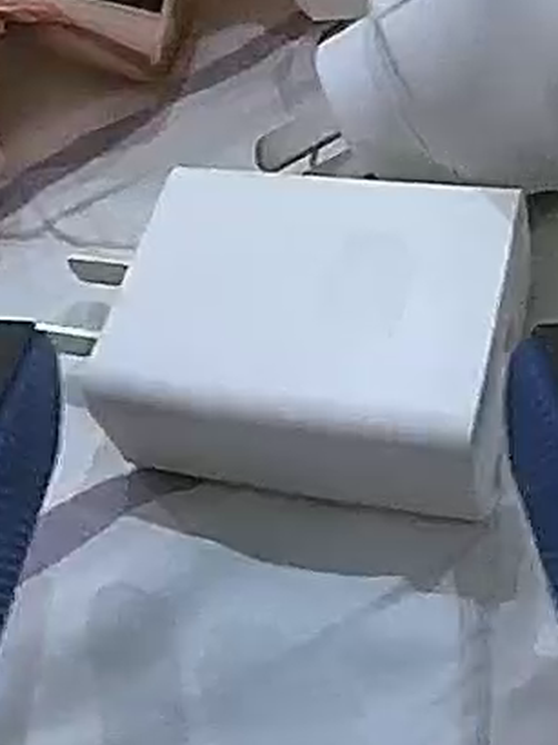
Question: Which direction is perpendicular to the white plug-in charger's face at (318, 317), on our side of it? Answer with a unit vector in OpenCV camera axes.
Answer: x=-0.21, y=-0.48, z=-0.85

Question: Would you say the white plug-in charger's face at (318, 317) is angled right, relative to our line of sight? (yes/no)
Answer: no

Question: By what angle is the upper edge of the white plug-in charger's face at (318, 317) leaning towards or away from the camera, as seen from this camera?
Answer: 32 degrees away

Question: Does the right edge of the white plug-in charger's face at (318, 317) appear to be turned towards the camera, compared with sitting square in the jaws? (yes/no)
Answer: yes

